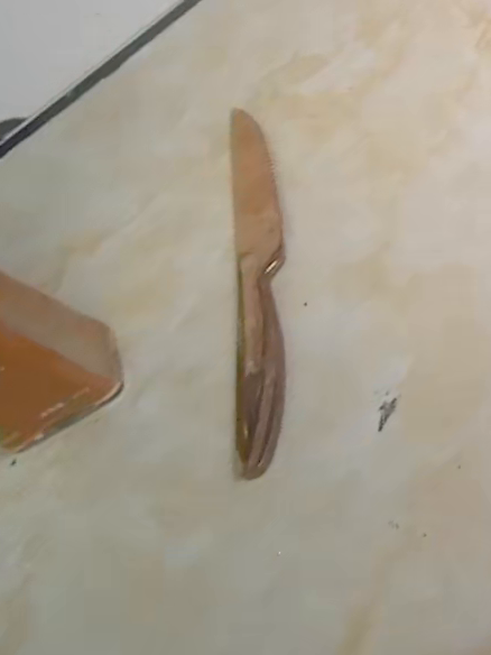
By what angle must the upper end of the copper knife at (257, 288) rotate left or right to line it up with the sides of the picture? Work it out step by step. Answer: Ends: upper (251, 109); lower (263, 476)
Result: Turn it 2° right
